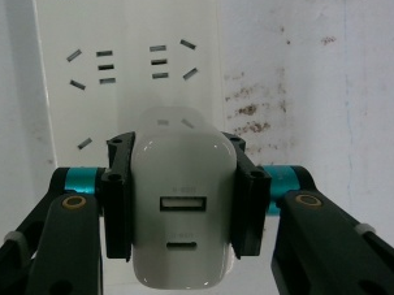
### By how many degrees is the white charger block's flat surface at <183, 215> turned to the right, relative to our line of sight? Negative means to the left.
9

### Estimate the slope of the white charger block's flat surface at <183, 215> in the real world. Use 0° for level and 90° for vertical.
6 degrees

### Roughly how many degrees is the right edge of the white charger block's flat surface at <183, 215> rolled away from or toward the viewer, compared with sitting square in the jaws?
0 degrees

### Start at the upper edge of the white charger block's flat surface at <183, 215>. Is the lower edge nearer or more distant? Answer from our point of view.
more distant

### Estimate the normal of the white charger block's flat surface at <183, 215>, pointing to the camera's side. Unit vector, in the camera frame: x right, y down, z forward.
x=0.19, y=0.26, z=-0.95

